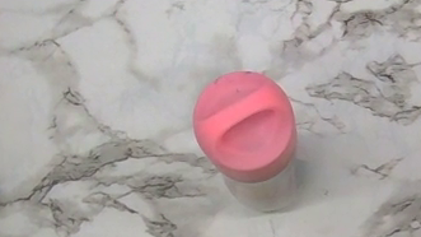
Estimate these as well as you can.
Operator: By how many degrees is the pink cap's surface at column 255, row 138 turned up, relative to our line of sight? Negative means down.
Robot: -11
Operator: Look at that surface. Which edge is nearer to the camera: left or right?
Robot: left
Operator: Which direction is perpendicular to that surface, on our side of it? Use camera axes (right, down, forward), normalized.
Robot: [0.08, 0.16, -0.98]
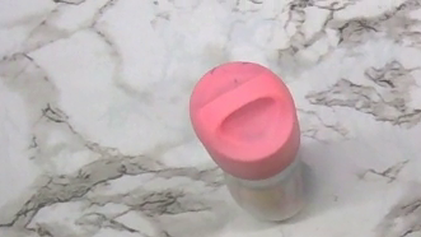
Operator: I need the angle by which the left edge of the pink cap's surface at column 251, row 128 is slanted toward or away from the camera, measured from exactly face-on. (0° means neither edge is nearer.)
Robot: toward by 4 degrees
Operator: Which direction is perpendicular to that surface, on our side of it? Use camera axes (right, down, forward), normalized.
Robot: [0.01, 0.00, -1.00]
